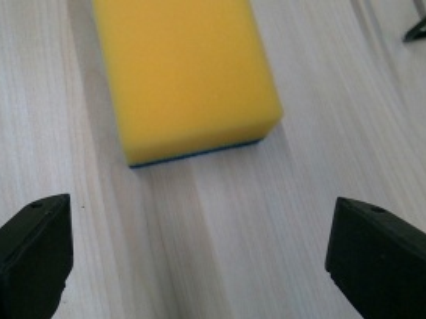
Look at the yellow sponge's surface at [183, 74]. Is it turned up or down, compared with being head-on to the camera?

Up

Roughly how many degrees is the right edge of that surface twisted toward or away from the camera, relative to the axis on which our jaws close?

Away by 2 deg

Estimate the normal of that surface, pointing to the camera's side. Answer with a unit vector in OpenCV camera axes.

x=0.17, y=-0.22, z=-0.96

